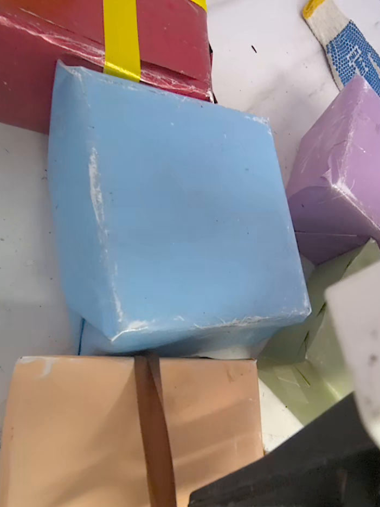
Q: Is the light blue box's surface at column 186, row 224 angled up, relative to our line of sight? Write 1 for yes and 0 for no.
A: 1
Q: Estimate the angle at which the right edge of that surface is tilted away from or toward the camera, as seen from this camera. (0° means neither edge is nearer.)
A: Away by 28°.
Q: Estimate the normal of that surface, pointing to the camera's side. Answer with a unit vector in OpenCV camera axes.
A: x=0.43, y=-0.34, z=-0.83
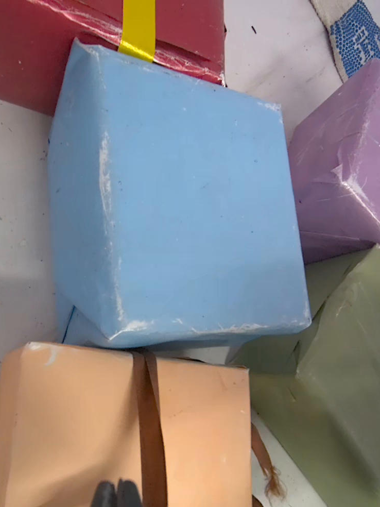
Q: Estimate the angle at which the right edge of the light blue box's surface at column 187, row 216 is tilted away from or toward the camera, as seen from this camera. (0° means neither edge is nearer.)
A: Away by 37°.
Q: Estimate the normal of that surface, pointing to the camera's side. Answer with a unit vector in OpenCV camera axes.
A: x=0.57, y=-0.25, z=-0.78
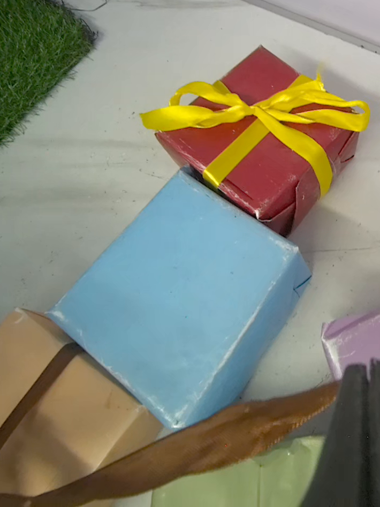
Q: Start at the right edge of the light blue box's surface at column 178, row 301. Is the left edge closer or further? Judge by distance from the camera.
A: Further.
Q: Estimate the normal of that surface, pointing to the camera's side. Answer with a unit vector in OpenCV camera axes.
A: x=-0.37, y=-0.33, z=-0.87
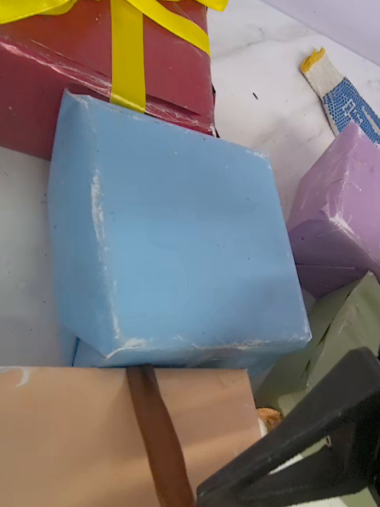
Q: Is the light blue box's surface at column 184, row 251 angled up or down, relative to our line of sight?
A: Up.
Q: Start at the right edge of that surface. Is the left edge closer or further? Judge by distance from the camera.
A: Closer.
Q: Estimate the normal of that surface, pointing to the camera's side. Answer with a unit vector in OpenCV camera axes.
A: x=0.44, y=-0.42, z=-0.79
